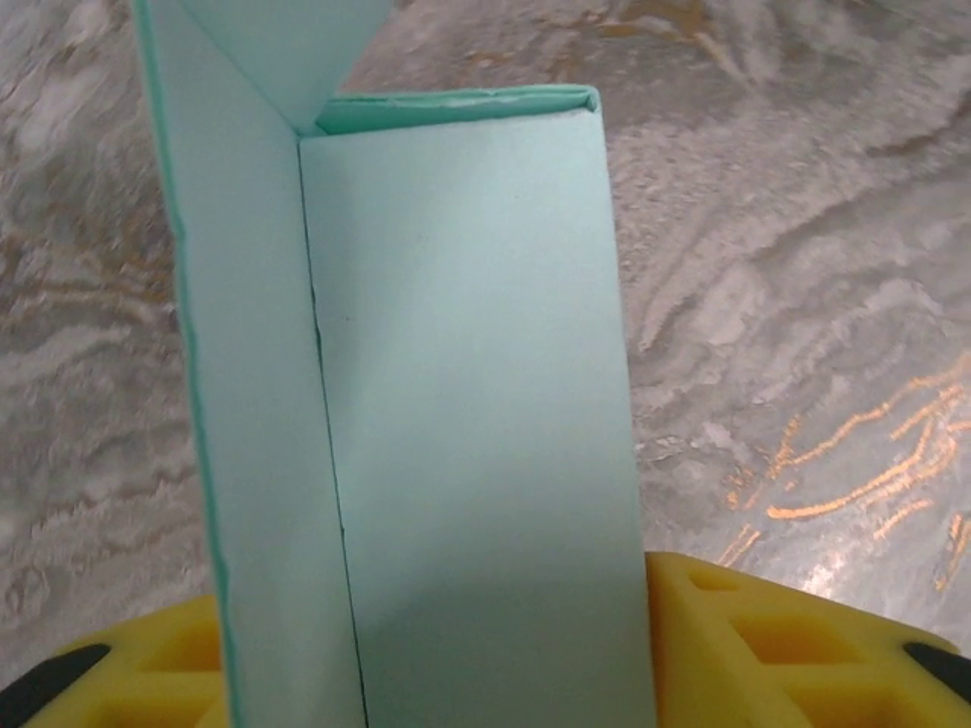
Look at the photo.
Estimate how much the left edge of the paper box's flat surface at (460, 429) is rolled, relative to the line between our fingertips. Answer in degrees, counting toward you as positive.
2
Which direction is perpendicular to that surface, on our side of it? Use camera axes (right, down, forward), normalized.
(0.00, 0.06, -1.00)
